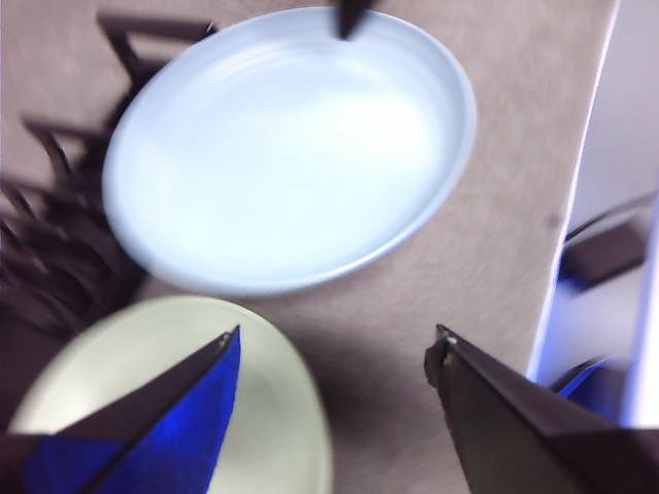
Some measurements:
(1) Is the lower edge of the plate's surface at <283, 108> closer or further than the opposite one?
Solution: Closer.
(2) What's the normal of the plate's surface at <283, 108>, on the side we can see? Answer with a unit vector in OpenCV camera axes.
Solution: (0.01, -0.26, -0.97)
